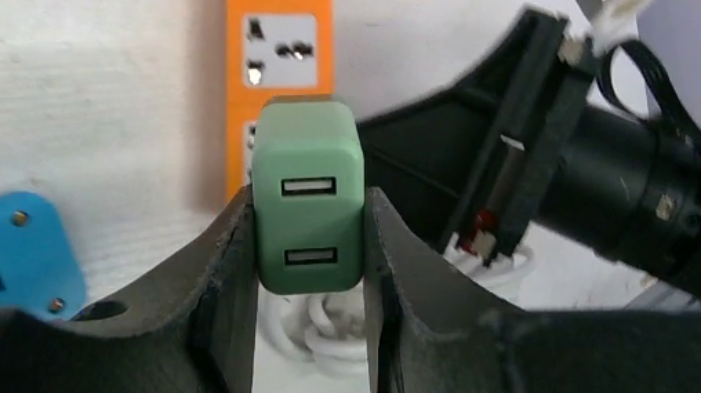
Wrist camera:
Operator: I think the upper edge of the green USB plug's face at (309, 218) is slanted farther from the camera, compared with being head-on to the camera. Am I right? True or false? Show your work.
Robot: Normal (right, down, forward): x=0.10, y=0.39, z=-0.92
Result: False.
